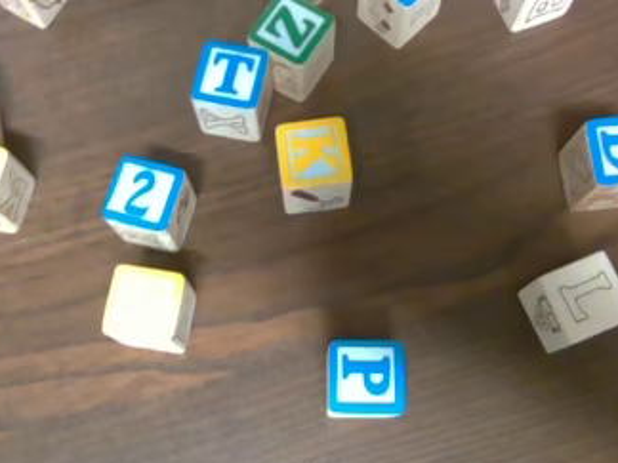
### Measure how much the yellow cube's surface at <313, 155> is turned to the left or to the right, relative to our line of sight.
1° left

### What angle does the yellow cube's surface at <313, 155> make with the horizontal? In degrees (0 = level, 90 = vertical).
4°

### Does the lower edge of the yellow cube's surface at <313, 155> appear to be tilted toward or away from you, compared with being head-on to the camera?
toward

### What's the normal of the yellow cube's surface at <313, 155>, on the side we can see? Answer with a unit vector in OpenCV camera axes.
[-0.02, -0.29, -0.96]

